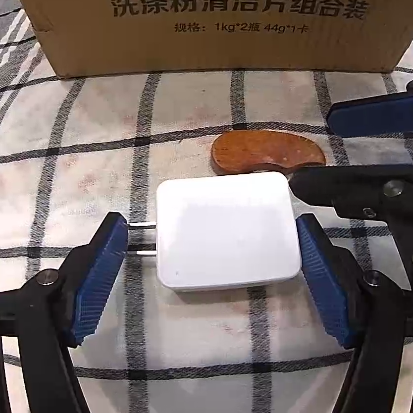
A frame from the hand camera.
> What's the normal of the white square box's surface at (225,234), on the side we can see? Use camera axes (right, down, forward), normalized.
(-0.04, -0.31, -0.95)
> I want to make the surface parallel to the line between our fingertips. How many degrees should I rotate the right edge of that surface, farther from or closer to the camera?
turn it 3° farther from the camera
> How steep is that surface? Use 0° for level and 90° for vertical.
2°
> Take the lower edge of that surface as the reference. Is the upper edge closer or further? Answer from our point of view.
further
